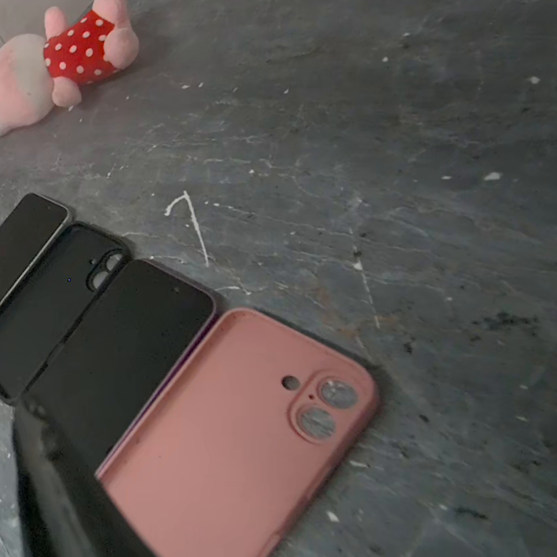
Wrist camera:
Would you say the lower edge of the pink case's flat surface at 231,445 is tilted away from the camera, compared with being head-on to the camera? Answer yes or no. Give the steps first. Normal (right, down, forward): [-0.23, -0.52, -0.82]
Result: no
